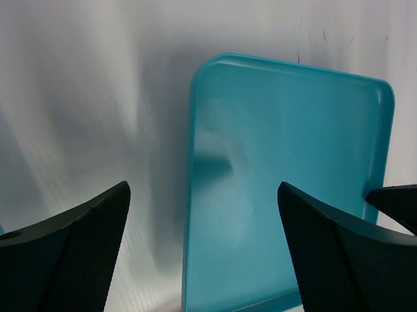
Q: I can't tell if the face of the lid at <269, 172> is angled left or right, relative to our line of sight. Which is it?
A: right
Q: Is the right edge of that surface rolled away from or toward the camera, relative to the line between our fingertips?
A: away
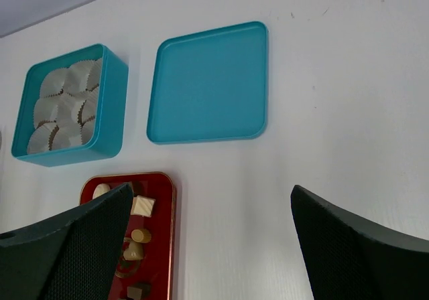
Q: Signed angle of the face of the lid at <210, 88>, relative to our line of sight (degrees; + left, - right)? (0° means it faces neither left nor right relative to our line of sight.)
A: 24
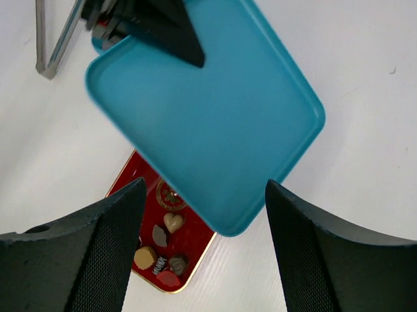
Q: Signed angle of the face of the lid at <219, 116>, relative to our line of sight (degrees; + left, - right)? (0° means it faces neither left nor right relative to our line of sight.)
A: -26
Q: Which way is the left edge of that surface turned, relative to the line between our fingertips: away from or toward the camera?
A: toward
